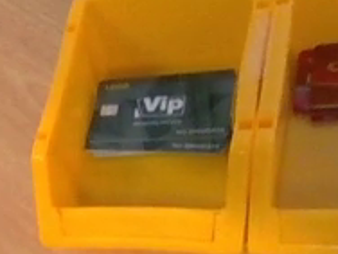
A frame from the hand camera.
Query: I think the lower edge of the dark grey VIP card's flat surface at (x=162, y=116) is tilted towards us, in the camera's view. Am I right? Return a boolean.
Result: true
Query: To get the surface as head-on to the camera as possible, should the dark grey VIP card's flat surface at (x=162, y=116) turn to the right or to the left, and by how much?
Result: turn it 9° to the right
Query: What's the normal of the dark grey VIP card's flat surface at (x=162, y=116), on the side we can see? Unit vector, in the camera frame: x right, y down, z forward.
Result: x=-0.13, y=-0.53, z=-0.84
